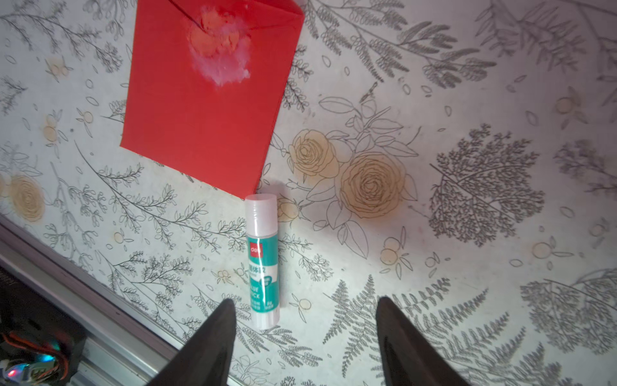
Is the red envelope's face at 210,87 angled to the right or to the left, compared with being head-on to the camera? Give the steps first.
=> Normal (right, down, forward): x=-0.17, y=0.19, z=-0.97
Result: to the left
